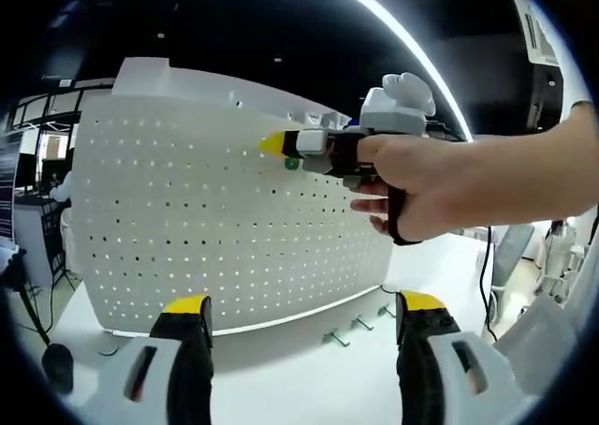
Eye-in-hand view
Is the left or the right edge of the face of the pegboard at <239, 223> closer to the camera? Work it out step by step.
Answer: Normal (right, down, forward): (0.54, 0.18, -0.82)
Result: left
